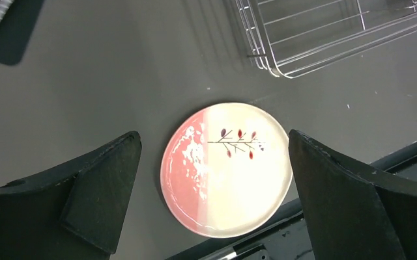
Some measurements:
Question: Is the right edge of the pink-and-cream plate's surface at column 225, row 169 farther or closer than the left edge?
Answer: farther

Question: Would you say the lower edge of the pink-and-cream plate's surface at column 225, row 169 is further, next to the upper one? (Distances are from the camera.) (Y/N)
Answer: Y

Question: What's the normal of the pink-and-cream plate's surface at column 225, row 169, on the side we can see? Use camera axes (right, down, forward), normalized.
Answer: (0.22, 0.18, -0.96)

